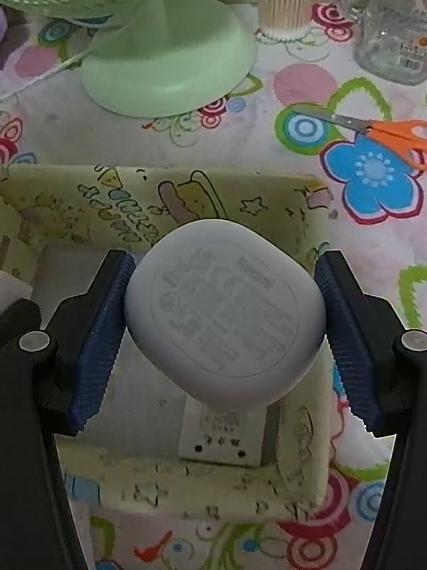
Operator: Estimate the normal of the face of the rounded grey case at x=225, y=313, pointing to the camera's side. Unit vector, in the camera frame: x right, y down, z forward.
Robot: x=-0.06, y=-0.25, z=-0.97
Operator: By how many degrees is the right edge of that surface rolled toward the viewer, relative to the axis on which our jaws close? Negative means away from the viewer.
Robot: 2
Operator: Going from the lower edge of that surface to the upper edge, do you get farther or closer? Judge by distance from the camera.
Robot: Farther.
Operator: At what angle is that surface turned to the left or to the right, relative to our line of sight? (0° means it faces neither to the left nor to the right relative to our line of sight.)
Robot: Left by 2°.
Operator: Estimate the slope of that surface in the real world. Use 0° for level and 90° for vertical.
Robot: 5°.
